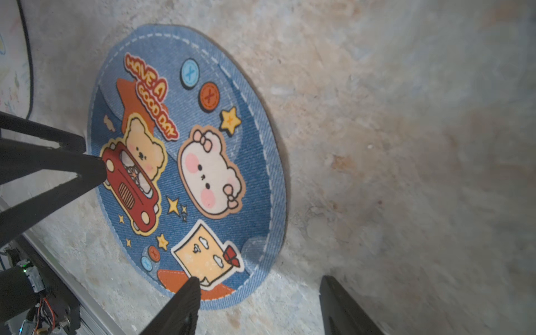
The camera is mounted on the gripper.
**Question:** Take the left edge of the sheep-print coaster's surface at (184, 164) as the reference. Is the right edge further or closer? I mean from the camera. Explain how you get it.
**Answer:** Normal (right, down, forward): x=-0.39, y=0.17, z=-0.91
Result: closer

